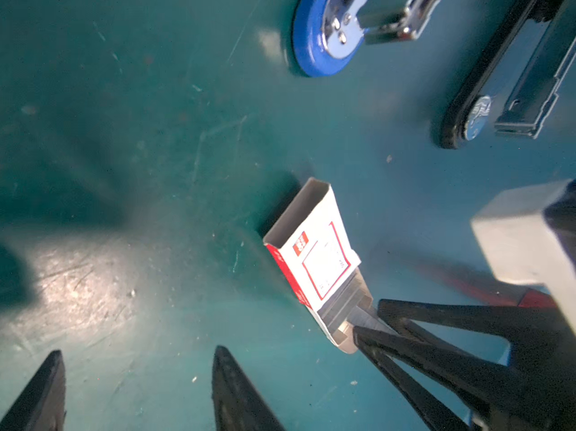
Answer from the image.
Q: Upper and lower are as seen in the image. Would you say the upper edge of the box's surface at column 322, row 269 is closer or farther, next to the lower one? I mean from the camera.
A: closer
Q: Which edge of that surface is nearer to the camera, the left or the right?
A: left
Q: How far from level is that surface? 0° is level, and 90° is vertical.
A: 3°
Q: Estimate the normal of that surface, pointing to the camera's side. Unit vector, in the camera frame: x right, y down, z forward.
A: [0.73, 0.39, -0.56]
